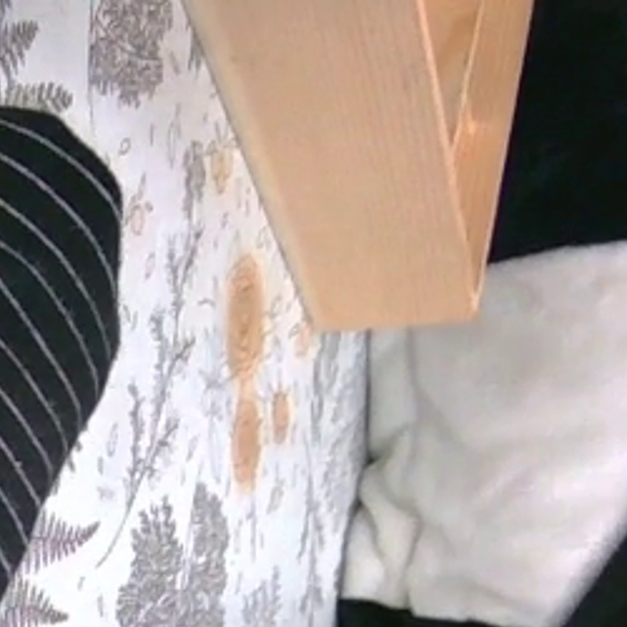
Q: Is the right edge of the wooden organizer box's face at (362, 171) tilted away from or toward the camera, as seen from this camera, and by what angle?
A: 6° toward the camera
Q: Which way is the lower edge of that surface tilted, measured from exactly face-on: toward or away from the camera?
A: away from the camera
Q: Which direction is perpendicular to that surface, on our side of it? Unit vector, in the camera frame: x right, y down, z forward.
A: [-0.10, 0.83, -0.54]
